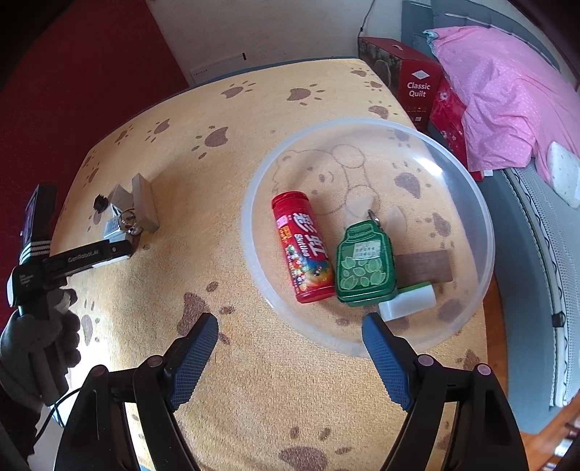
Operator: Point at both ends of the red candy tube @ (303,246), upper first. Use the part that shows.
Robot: (288,191) and (317,300)
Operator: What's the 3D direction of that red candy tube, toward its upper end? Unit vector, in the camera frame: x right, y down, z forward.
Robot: [-0.22, -0.87, 0.44]
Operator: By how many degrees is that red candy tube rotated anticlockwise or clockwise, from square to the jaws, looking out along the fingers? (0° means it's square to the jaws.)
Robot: 16° anticlockwise.
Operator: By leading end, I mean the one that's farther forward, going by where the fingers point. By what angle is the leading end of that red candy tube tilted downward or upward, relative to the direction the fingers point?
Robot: 53° upward.
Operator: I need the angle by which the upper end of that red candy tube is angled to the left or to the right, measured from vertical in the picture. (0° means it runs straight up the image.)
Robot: 15° to the left.
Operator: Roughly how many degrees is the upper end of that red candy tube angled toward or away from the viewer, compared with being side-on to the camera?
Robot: 24° away from the viewer.
